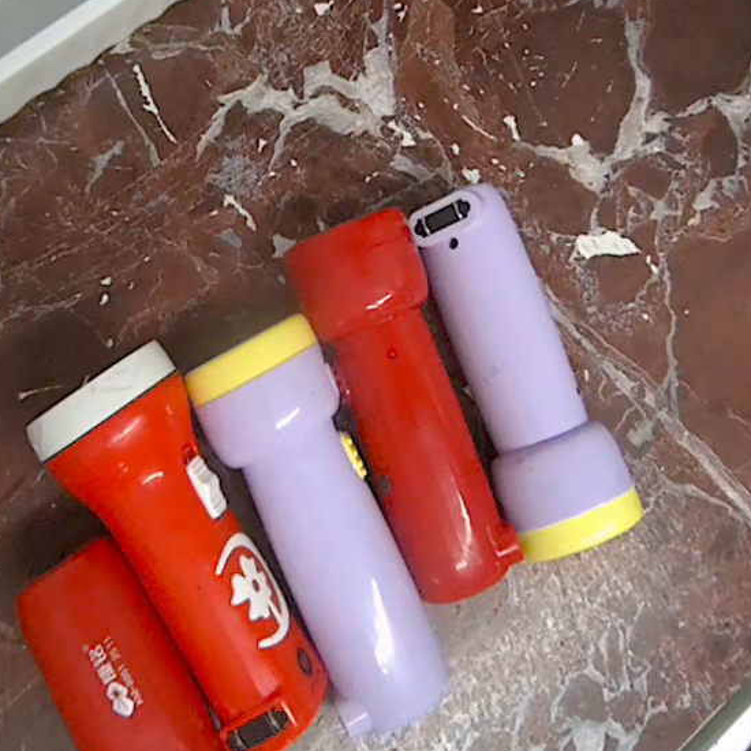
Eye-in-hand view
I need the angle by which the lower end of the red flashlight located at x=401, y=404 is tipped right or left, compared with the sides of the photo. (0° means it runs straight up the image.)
20 deg right
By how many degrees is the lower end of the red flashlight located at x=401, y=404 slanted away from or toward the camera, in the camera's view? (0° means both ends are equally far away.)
8 deg away
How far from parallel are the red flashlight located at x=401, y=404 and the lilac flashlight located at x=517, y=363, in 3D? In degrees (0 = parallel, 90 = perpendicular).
9 deg
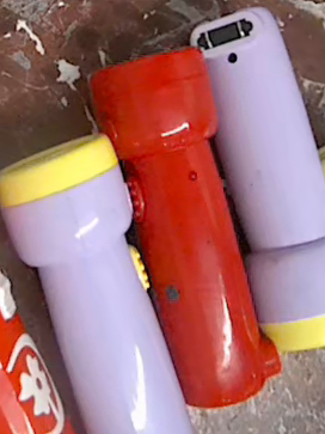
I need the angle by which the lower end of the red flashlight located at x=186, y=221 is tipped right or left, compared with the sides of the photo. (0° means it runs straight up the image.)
14 deg right
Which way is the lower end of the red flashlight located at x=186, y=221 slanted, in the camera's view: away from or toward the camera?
away
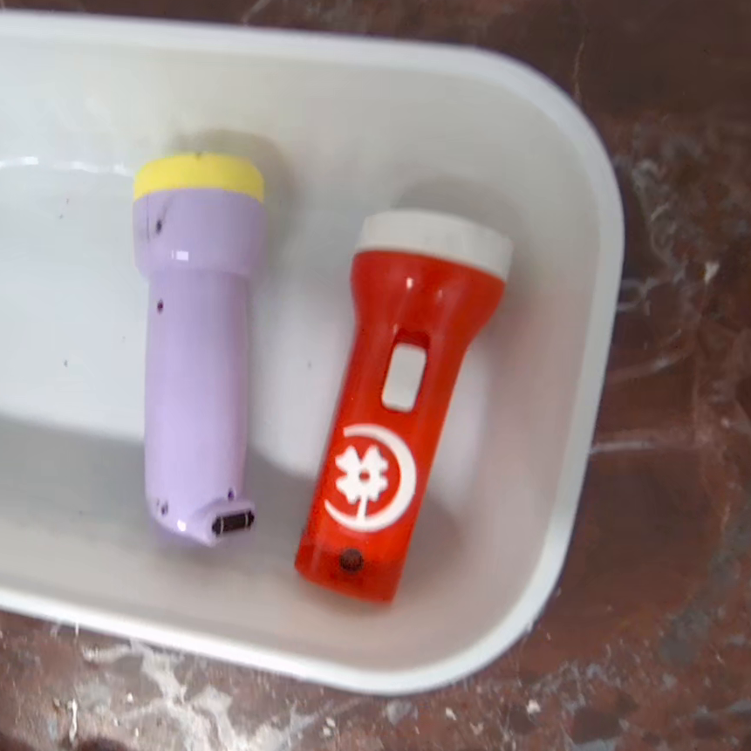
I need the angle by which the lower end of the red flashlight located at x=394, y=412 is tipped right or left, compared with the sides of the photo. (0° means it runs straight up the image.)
15 deg left
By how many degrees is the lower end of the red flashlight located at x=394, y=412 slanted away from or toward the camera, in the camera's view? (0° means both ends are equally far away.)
5 deg away
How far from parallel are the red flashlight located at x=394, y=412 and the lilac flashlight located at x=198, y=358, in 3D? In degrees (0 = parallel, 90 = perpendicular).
14 deg
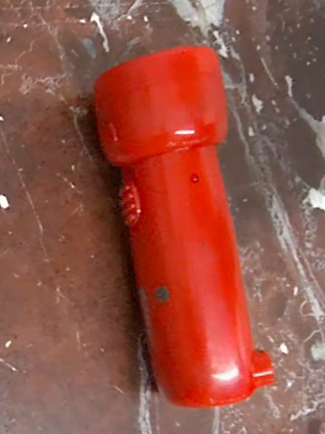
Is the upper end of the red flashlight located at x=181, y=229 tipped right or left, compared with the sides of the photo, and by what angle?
9 deg left
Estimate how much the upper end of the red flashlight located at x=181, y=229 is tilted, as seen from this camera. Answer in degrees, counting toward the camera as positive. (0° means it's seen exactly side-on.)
4
